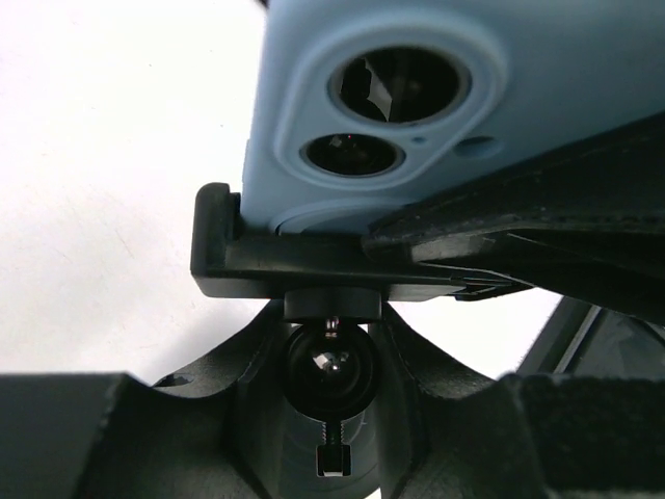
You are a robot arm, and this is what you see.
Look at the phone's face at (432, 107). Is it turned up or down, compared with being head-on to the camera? Down
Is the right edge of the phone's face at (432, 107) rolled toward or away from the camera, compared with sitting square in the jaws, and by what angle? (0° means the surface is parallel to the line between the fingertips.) Toward the camera by 3°
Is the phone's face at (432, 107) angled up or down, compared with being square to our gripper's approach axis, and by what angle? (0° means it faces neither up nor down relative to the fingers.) Down by 22°
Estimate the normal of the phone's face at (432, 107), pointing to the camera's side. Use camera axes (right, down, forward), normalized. x=-0.06, y=0.95, z=-0.31
